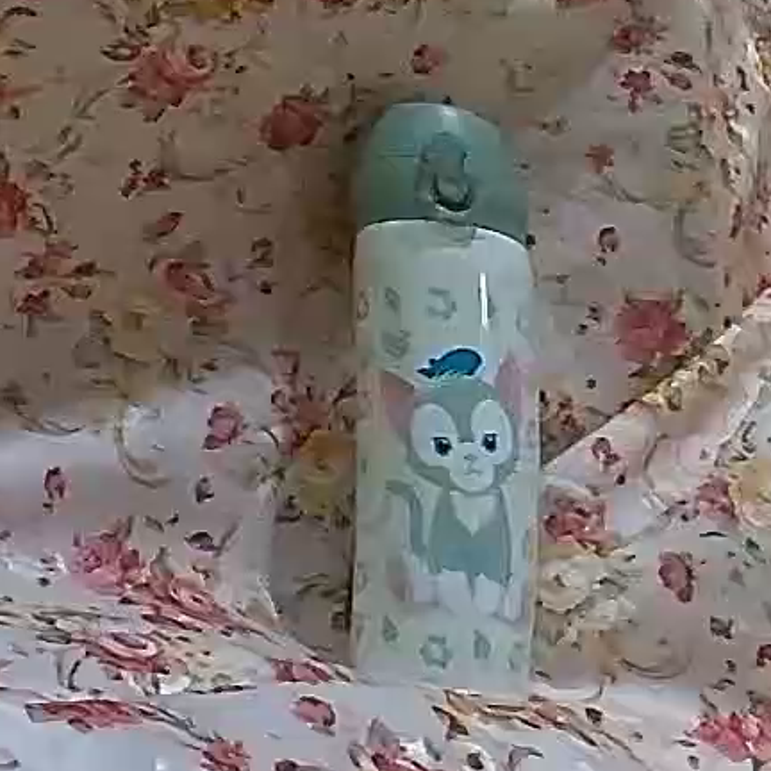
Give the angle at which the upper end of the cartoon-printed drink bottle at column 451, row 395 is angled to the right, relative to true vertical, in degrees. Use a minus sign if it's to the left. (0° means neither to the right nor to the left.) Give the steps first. Ends: upper column 435, row 104; lower column 435, row 686
Axis, lower to upper (right, down, forward): x=0.07, y=-0.99, z=0.14
Up: x=0.25, y=-0.96, z=-0.11
Result: -12
